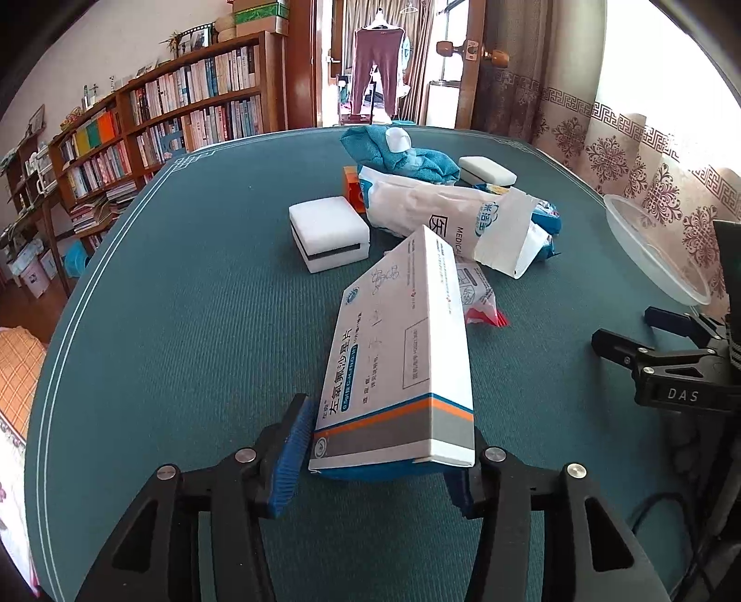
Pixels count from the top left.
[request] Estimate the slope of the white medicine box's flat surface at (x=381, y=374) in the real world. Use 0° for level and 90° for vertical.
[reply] 53°
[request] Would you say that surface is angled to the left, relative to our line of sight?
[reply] yes
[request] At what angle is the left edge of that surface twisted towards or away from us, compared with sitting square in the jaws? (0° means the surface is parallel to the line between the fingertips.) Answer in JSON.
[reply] {"direction": "away", "degrees": 51}
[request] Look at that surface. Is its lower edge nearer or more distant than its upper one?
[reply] nearer
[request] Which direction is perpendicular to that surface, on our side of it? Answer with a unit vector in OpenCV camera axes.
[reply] [-0.77, -0.47, -0.43]
